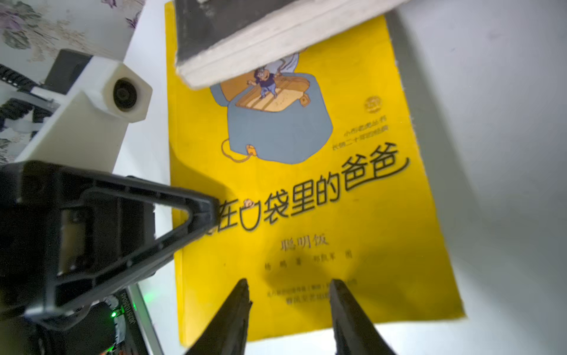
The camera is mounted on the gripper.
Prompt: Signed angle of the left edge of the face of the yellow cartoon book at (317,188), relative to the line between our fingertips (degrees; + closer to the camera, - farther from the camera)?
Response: -17

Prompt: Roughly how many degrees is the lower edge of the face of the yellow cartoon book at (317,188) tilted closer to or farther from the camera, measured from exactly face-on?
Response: 6° closer to the camera

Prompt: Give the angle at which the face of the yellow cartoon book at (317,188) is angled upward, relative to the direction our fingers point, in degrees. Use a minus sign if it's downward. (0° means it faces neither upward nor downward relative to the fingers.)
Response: 36

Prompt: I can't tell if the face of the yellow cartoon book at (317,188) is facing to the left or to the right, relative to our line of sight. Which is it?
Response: To the left

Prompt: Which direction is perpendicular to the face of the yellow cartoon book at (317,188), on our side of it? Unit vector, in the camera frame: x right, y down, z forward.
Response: [-0.31, -0.15, -0.94]

